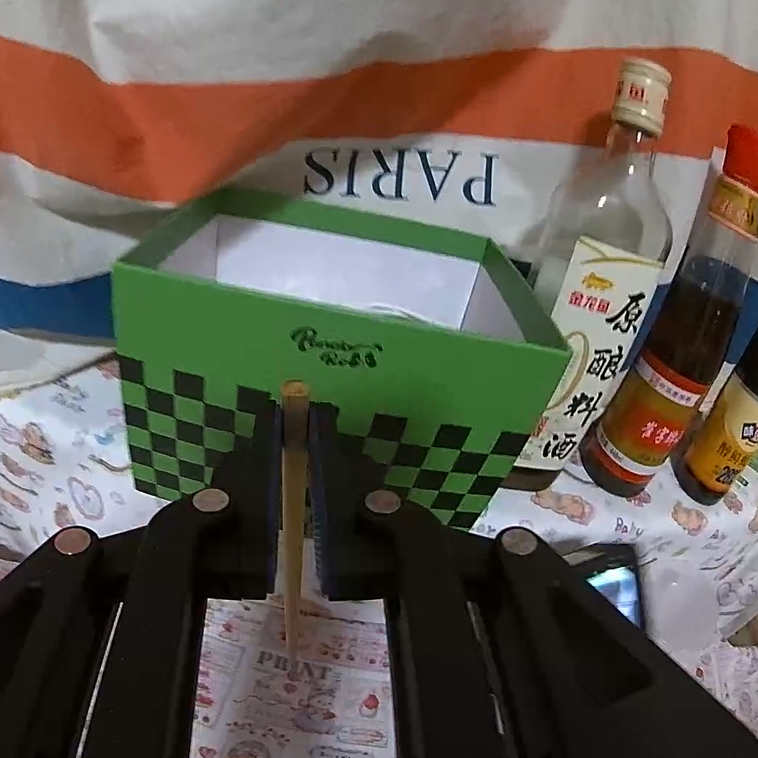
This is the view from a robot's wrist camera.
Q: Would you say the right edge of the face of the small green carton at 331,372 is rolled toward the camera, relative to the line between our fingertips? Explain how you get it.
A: Normal (right, down, forward): (0.00, 0.59, -0.81)
Line between the fingertips: (0.98, -0.01, 0.21)
Result: yes
